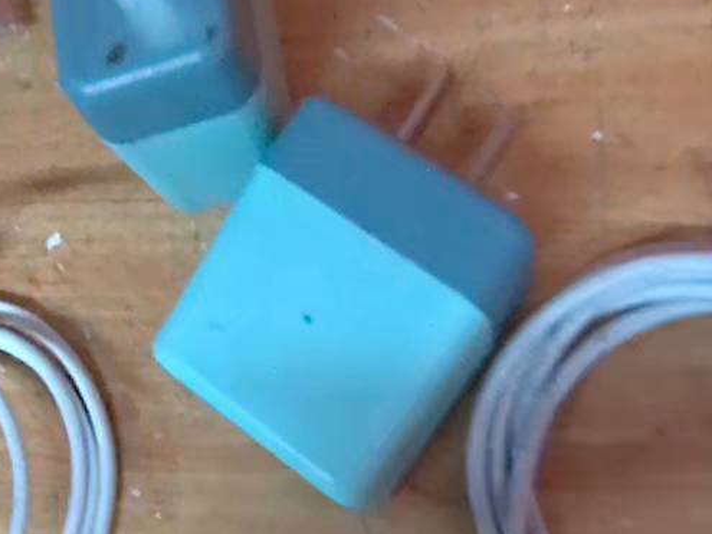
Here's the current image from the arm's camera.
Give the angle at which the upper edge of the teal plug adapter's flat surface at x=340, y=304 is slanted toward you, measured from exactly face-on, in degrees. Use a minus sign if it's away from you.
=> -13
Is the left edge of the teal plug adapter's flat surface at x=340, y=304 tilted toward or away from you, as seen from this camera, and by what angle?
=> 10° away from me.
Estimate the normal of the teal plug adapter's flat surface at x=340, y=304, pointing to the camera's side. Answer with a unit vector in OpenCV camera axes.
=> (-0.15, -0.25, -0.96)
